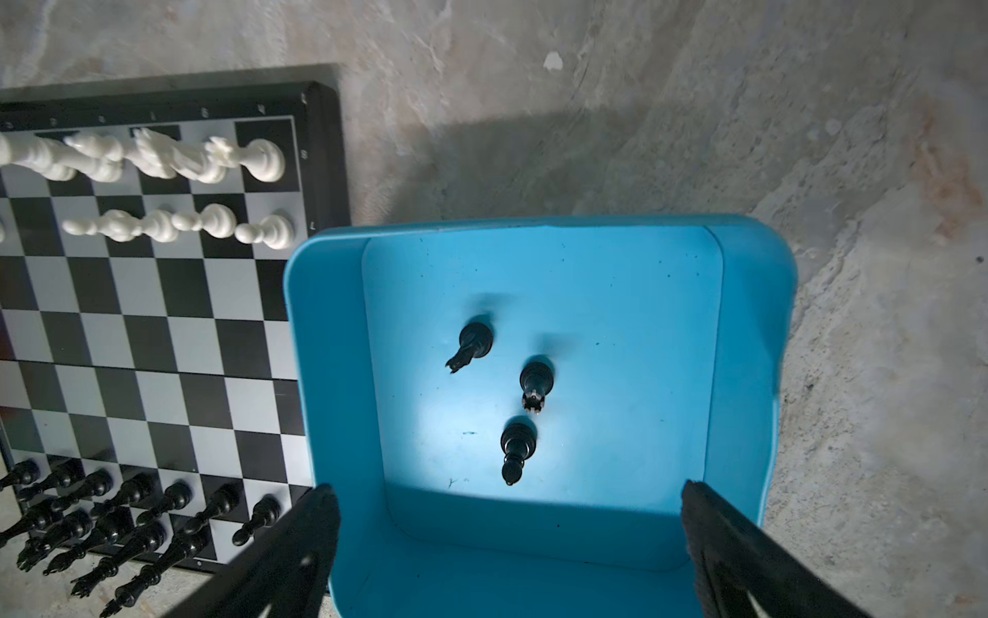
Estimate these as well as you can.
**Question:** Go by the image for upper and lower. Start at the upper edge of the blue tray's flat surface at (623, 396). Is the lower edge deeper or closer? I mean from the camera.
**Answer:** Deeper.

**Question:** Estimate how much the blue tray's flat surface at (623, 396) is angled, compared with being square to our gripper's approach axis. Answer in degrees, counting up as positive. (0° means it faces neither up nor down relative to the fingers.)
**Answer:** 14

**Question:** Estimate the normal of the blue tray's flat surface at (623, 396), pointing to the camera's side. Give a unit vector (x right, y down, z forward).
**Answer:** x=-0.18, y=0.22, z=-0.96

